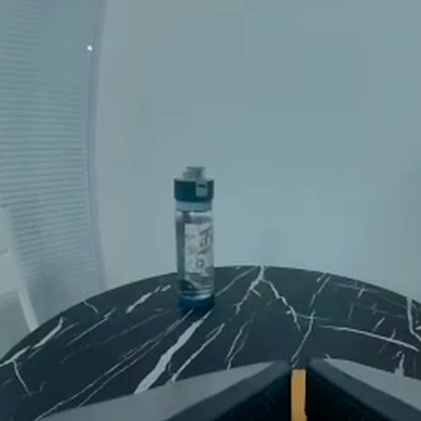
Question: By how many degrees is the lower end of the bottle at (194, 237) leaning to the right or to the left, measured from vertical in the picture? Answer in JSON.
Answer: {"direction": "right", "degrees": 2}

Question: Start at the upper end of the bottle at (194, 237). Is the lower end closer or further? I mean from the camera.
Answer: further

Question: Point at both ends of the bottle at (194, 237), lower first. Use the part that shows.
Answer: (197, 307) and (193, 167)

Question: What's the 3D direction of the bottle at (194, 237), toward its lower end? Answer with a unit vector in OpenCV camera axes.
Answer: [0.00, 0.97, 0.24]

